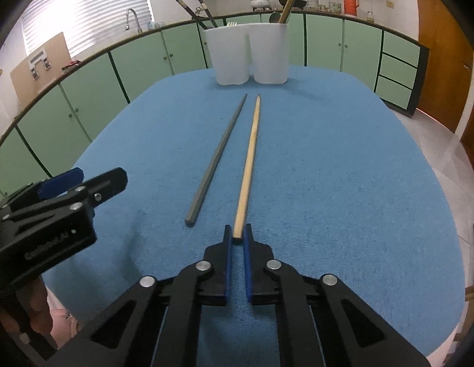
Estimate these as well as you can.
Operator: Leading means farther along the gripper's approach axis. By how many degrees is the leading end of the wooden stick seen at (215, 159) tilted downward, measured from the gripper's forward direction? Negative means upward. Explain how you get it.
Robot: Ends: upper (246, 93); lower (187, 226)
Axis, lower to upper (right, down, forward): [0.22, -0.76, 0.61]
Fingers: [0.00, -0.26, 0.97]
Result: -36
